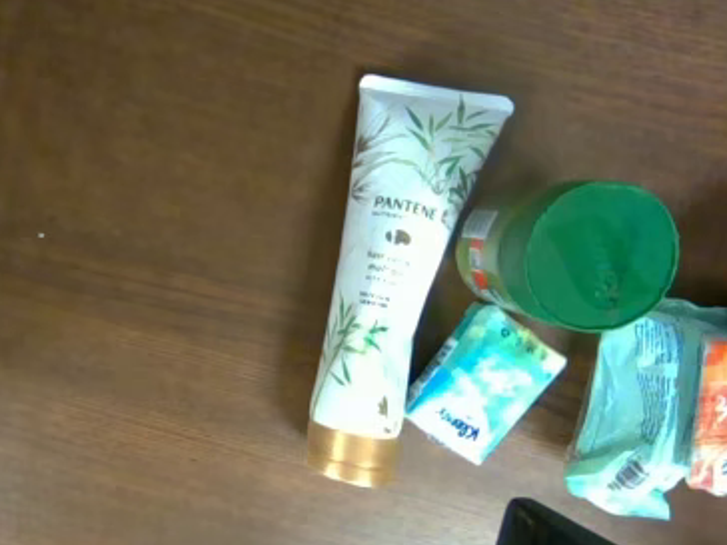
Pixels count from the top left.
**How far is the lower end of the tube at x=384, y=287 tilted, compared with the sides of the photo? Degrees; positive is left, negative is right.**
14

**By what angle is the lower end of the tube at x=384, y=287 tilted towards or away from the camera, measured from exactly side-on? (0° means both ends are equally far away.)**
towards the camera by 4°

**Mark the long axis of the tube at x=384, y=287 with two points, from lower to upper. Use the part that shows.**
x=336, y=479 and x=432, y=83

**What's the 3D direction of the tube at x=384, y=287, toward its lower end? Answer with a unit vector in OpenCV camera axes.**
[-0.22, 0.97, -0.09]

